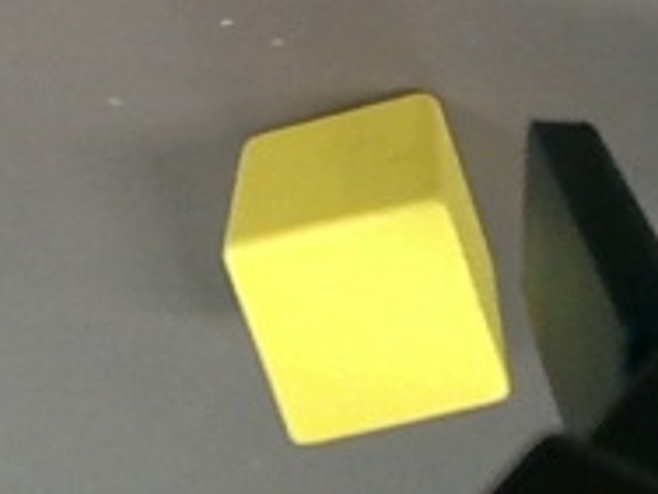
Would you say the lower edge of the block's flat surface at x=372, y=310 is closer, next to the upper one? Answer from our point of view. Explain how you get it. Normal (right, down, forward): x=-0.06, y=0.56, z=-0.83
Result: No.
